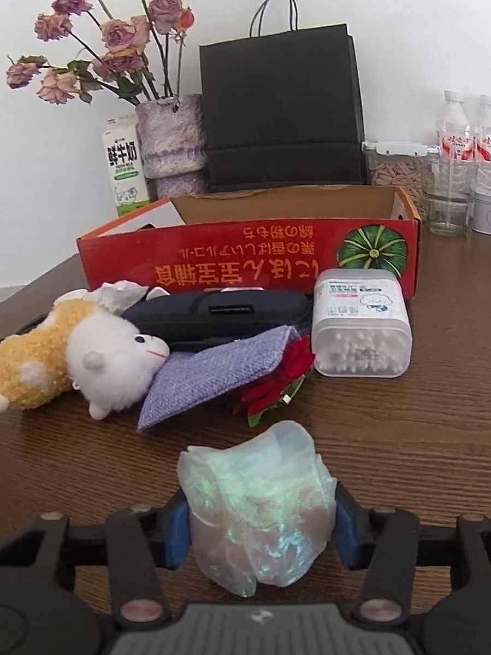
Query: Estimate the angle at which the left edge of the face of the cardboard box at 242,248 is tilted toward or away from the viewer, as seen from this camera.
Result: 16 degrees away from the viewer
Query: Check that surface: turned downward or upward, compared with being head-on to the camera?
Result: downward
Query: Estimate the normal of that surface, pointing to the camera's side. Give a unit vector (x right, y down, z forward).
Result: (-0.25, 0.50, -0.83)
